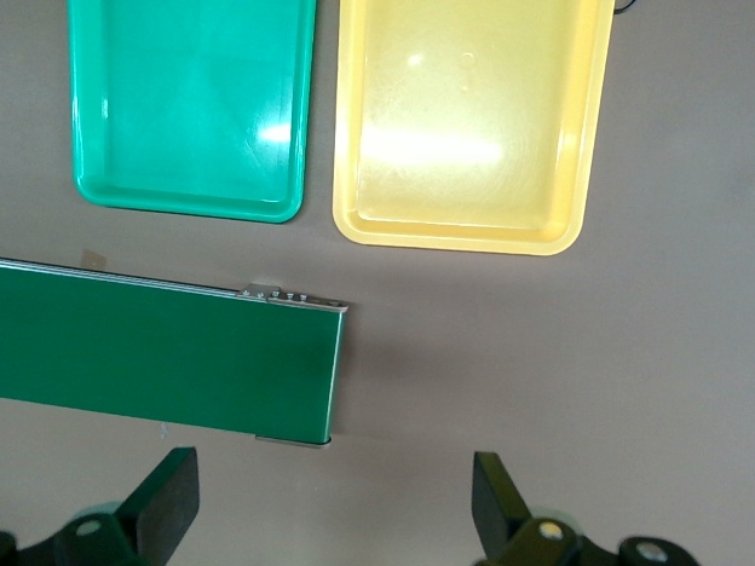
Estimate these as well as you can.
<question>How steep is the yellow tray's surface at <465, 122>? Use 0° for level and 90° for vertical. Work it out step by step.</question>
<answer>Normal (right, down, forward): x=-0.03, y=0.19, z=-0.98
Up: x=-0.03, y=0.19, z=-0.98
Result: 0°</answer>
